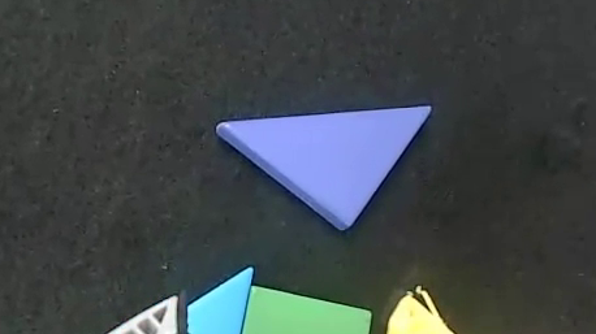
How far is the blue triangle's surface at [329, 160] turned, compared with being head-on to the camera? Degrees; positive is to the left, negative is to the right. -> -18
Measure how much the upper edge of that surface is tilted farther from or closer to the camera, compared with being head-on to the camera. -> farther from the camera by 17 degrees
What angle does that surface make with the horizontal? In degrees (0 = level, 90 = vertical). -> 1 degree
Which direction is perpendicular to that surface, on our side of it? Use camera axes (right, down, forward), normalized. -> x=0.25, y=-0.27, z=-0.93
